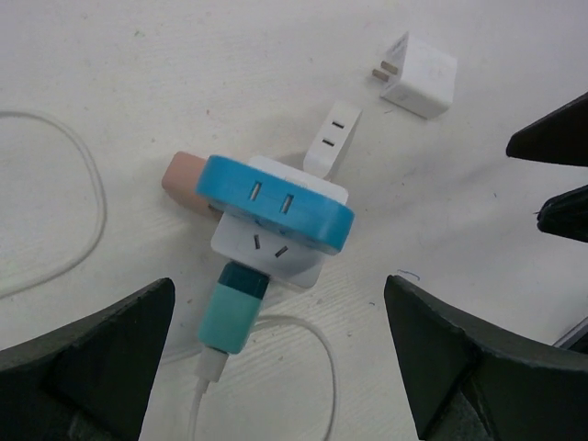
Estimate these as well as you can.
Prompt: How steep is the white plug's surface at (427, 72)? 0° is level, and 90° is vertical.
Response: 1 deg

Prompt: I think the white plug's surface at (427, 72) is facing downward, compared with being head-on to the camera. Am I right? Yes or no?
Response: no

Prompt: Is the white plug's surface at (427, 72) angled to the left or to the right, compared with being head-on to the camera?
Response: right

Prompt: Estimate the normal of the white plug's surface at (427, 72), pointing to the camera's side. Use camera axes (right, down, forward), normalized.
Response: x=0.35, y=-0.13, z=-0.93

